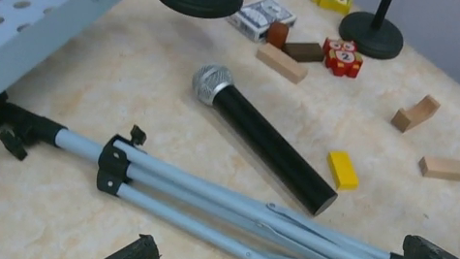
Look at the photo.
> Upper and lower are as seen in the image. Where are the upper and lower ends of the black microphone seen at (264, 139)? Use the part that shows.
(199, 69) and (327, 206)
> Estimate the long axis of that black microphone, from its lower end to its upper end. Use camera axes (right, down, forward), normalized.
x=-0.60, y=-0.66, z=0.44
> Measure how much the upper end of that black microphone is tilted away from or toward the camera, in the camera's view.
23° away.
